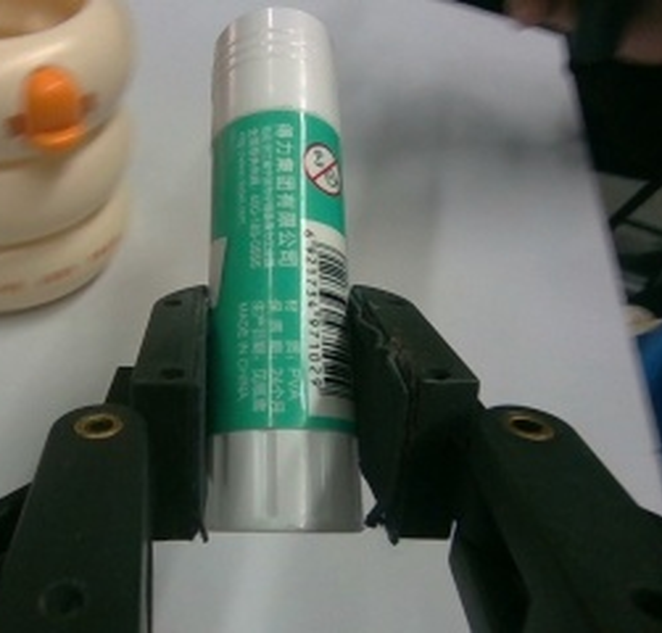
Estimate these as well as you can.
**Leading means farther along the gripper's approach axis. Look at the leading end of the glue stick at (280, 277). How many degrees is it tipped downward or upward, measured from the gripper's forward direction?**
64 degrees up

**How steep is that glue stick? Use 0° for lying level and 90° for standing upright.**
31 degrees

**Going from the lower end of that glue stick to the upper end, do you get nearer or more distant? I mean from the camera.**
more distant

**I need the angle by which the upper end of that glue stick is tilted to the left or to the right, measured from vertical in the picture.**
1 degree right

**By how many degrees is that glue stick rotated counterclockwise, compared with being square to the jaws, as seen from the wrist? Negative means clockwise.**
-2

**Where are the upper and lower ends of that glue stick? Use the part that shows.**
(283, 8) and (276, 530)

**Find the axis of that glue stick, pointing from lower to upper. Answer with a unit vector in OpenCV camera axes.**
[0.00, -0.99, 0.15]

